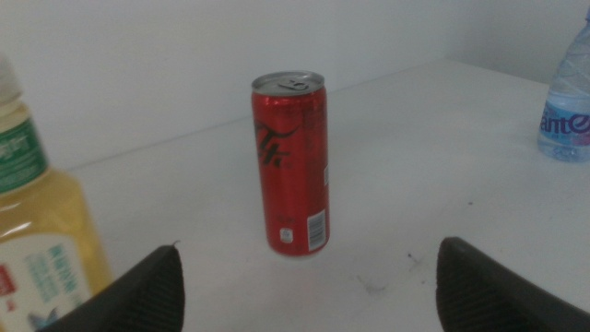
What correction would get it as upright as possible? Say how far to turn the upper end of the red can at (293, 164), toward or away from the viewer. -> Turn it 1° away from the viewer
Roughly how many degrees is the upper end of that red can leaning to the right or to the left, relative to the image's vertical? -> 4° left
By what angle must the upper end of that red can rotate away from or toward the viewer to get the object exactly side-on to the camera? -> Turn it 32° away from the viewer
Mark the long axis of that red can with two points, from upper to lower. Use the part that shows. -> (286, 71) and (299, 256)
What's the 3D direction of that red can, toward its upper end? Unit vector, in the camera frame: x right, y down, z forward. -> [-0.06, -0.86, -0.51]
